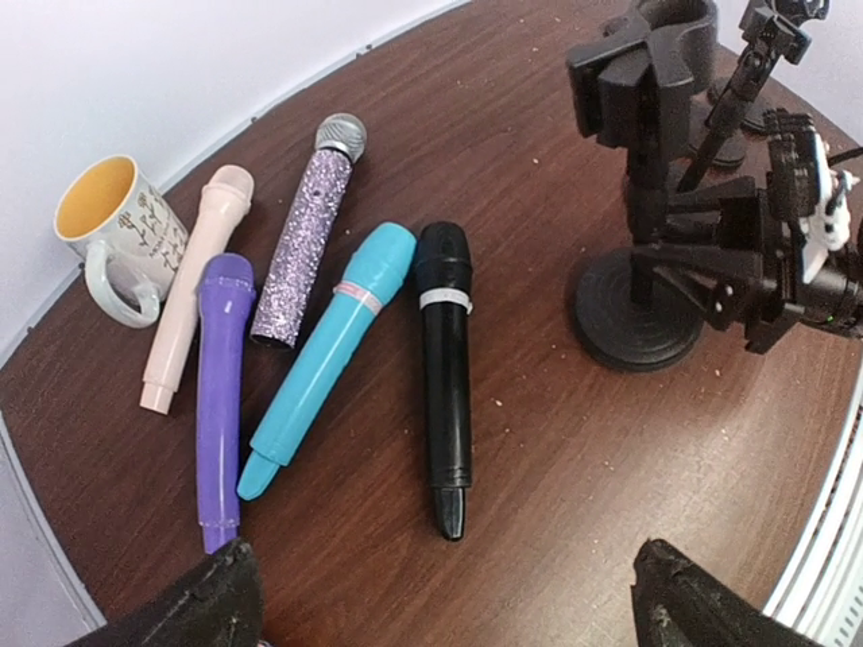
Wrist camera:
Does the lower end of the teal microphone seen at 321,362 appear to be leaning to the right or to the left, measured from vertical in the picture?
Left.
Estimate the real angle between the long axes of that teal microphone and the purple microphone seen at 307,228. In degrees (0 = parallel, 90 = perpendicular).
18°.
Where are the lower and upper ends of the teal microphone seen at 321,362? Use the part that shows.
245,499 and 404,228
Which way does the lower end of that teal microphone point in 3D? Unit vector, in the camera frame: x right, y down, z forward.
(-0.46, 0.84, -0.30)
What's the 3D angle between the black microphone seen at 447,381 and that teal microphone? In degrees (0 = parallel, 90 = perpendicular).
29°.
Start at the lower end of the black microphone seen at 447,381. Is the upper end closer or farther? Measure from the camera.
Farther.
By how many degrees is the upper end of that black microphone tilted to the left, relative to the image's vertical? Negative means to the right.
2
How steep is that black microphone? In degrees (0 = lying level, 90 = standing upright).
4°.
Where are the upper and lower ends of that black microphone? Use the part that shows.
440,222 and 454,540
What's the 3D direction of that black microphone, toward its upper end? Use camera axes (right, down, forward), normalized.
(-0.03, -0.94, 0.35)
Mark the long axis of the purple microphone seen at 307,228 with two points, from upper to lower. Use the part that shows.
352,115 and 269,344
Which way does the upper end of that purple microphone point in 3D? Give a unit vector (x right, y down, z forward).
(0.18, -0.91, 0.37)
